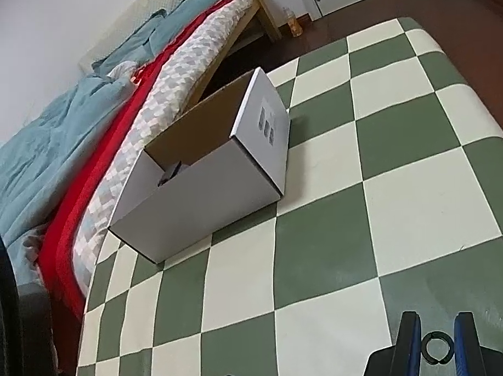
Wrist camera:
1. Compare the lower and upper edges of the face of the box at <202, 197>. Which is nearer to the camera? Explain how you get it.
Normal (right, down, forward): x=-0.08, y=0.69, z=-0.72
Result: upper
